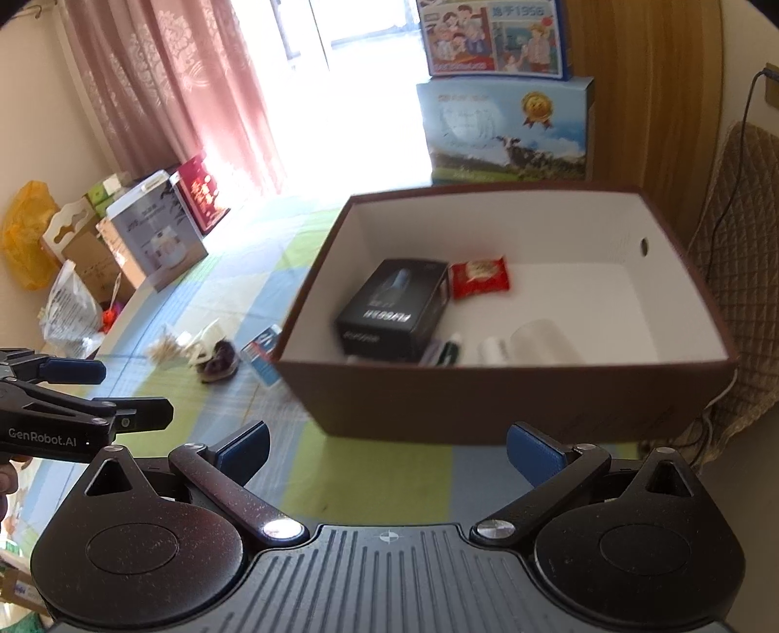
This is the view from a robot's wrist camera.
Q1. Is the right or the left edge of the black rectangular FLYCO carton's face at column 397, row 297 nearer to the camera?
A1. the right edge

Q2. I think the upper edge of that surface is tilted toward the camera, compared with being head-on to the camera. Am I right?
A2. no

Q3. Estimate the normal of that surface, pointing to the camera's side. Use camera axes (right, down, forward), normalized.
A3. [-0.14, -0.79, -0.59]

